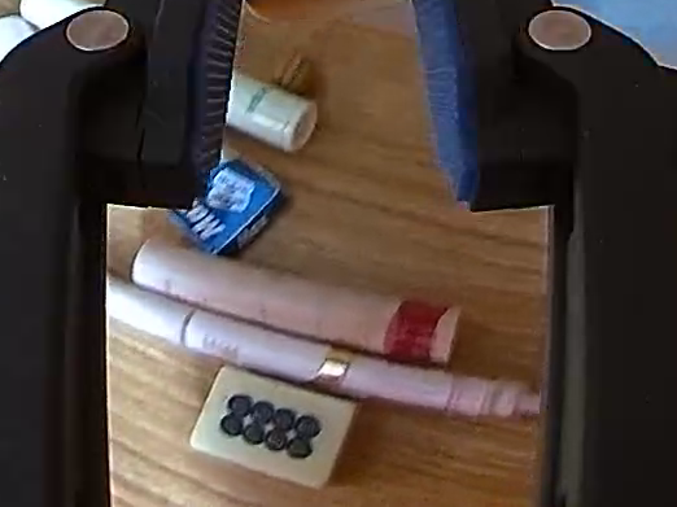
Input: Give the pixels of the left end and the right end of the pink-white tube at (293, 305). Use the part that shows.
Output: (135, 256) and (455, 338)
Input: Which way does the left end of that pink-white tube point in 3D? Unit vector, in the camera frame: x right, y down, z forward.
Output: x=-0.94, y=-0.23, z=0.26
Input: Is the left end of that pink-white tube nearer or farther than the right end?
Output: farther
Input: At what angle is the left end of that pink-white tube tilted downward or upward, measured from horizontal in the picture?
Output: 14° up
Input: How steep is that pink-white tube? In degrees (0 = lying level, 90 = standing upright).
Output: 2°
